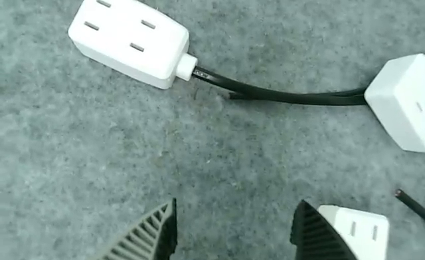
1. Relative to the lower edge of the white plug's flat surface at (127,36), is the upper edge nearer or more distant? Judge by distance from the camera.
More distant
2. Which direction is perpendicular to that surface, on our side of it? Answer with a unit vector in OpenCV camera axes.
[0.11, -0.18, -0.98]
